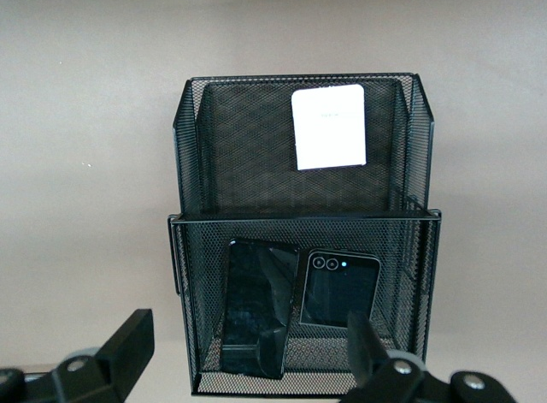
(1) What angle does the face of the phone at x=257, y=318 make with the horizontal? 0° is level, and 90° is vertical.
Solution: 5°
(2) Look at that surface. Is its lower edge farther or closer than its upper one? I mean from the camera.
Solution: farther
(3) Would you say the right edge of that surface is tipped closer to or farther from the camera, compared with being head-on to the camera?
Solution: closer to the camera
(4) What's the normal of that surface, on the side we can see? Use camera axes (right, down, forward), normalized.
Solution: x=-0.13, y=0.18, z=-0.98
